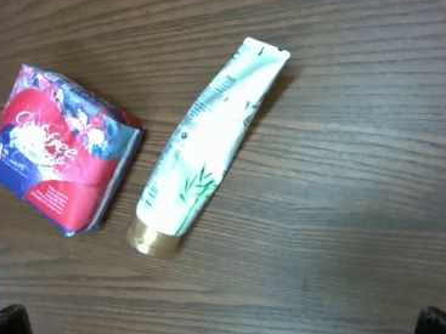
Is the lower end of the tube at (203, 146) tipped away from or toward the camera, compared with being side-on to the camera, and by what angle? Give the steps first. Ends: lower (139, 250); upper (268, 39)
Axis, upper to lower (right, down, forward): [-0.53, 0.84, 0.11]
Result: away from the camera by 6 deg
